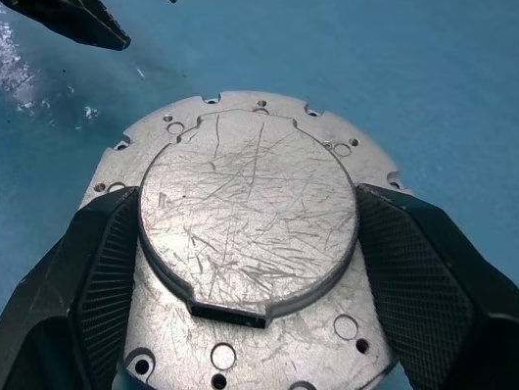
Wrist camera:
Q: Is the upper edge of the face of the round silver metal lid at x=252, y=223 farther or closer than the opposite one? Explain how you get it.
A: Normal (right, down, forward): [0.08, -0.58, -0.81]
Result: Farther
